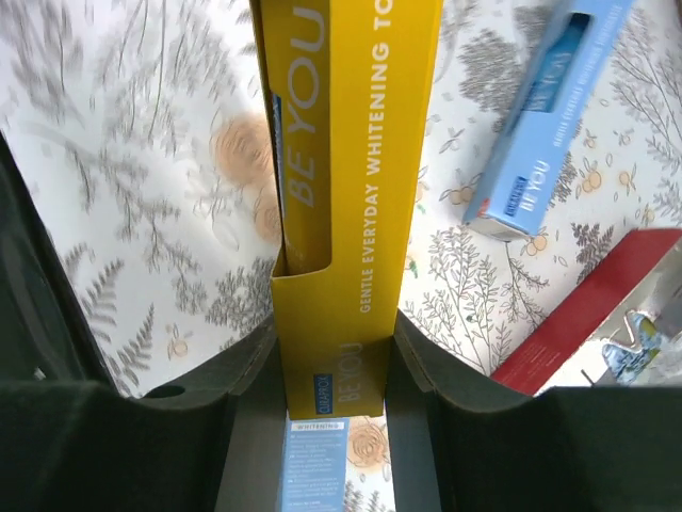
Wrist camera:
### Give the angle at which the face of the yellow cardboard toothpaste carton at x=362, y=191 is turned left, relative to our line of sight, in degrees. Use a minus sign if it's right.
-12

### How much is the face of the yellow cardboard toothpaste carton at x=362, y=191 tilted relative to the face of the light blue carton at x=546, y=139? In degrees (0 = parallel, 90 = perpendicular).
39°

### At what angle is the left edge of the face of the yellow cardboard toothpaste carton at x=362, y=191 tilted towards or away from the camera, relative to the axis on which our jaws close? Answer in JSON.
{"direction": "towards", "degrees": 9}

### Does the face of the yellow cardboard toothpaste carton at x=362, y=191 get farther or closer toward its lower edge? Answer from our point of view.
farther

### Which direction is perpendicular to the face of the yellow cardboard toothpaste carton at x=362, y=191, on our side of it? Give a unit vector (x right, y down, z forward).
[0.14, 0.61, -0.78]

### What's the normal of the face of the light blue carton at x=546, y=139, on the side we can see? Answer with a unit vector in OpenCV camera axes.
[0.06, -0.02, -1.00]

